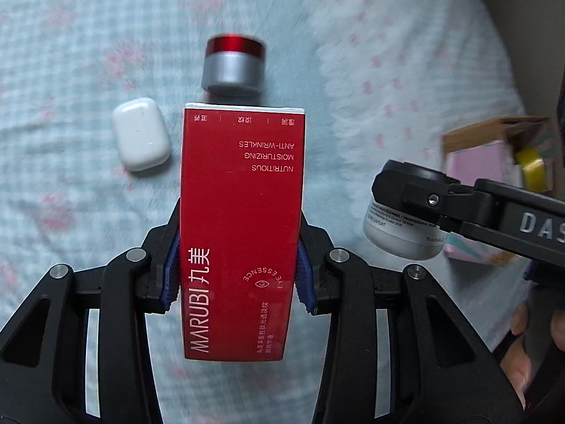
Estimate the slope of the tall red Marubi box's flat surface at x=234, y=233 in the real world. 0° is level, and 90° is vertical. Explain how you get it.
Normal (right, down, forward): (0.20, 0.19, -0.96)
Up: (0.32, 0.09, -0.94)
Result: 9°
